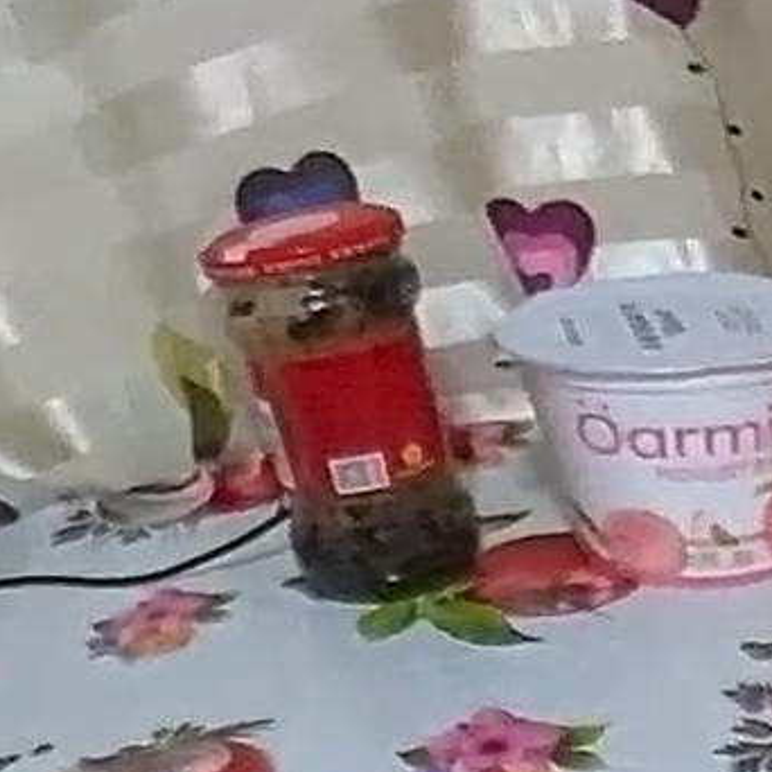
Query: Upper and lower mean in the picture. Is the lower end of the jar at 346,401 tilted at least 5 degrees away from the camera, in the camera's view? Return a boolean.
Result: True
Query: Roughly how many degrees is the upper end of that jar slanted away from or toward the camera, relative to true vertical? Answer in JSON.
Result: {"direction": "toward", "degrees": 1}
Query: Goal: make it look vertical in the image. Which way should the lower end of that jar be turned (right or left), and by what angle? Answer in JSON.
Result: {"turn": "left", "degrees": 17}
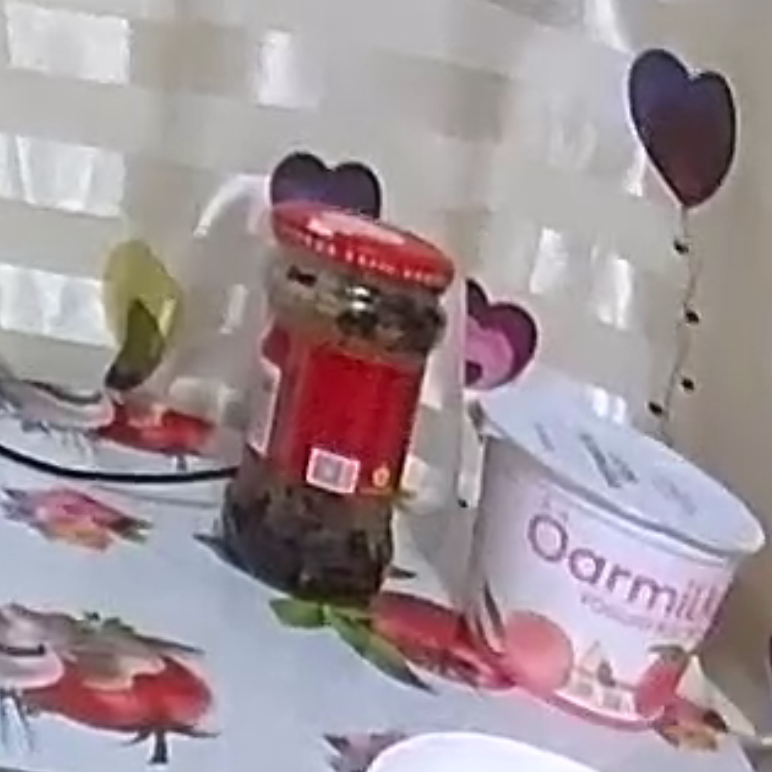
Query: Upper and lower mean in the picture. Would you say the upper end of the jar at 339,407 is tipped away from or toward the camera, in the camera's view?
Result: Toward
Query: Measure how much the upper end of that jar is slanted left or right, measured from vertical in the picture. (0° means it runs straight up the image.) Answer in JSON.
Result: {"direction": "right", "degrees": 11}
